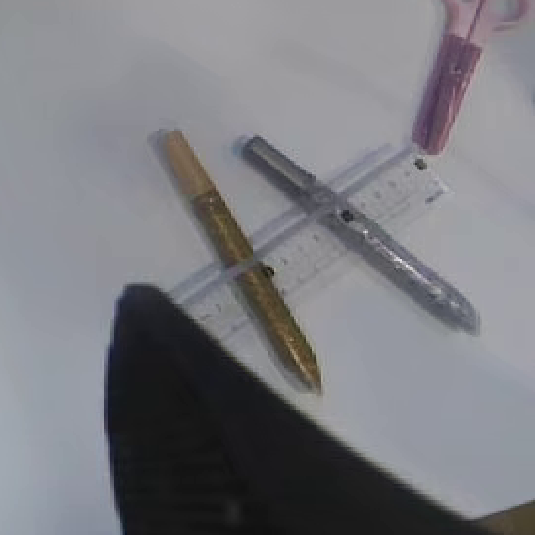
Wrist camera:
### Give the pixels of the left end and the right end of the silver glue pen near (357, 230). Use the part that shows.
(247, 141) and (478, 330)

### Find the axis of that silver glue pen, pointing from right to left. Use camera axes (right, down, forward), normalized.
x=-0.73, y=-0.65, z=-0.21

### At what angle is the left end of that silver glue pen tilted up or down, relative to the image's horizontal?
39° up.

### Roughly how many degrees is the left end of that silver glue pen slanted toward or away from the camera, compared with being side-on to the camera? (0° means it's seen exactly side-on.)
14° toward the camera.

